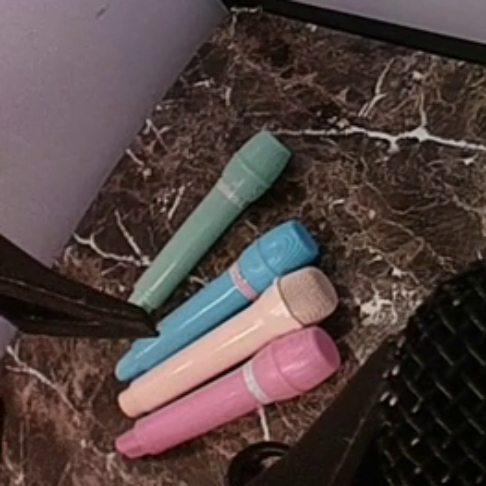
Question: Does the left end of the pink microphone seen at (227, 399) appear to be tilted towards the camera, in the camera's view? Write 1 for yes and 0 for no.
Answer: 0

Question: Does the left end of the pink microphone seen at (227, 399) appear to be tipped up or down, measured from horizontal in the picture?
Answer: down

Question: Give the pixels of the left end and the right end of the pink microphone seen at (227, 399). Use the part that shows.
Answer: (117, 450) and (334, 345)

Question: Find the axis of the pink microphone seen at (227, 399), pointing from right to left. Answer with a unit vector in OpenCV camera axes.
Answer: [-0.75, 0.46, 0.47]

